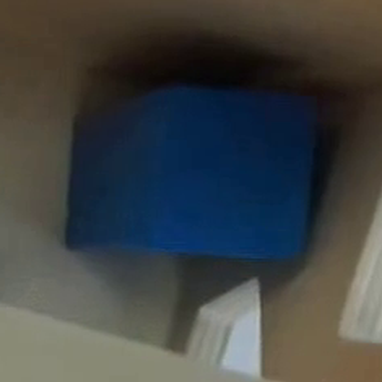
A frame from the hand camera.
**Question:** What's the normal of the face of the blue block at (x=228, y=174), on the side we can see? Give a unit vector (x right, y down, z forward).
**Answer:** [0.35, -0.05, -0.93]

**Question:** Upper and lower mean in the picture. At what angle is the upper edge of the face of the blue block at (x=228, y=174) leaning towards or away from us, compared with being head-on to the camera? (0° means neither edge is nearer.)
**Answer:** 4° away

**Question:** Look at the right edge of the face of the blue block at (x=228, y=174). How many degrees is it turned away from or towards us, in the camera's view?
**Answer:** 22° away

